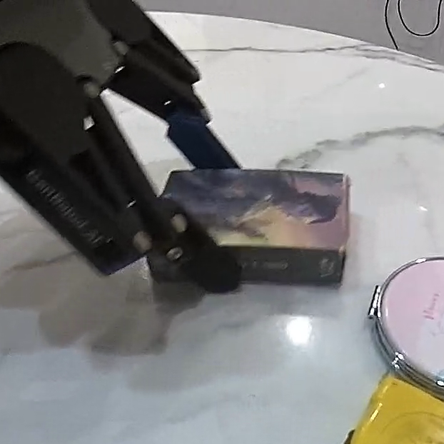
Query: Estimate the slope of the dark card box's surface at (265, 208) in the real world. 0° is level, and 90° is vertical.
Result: 3 degrees
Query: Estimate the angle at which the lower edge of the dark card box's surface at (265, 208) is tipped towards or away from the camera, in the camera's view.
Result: 47 degrees towards
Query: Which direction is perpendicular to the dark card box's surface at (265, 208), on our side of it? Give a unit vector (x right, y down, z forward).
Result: (-0.09, -0.72, -0.69)
